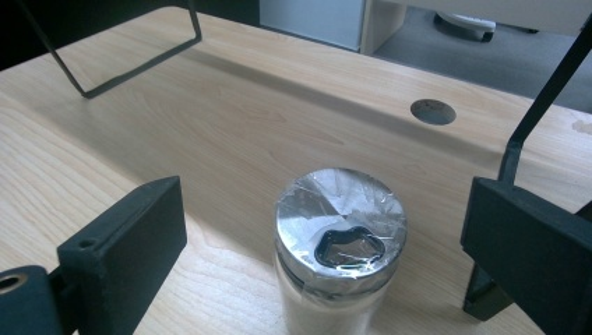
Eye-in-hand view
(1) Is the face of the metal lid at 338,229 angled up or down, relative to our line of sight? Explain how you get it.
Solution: Normal (right, down, forward): [0.05, -0.69, -0.72]
Result: Up
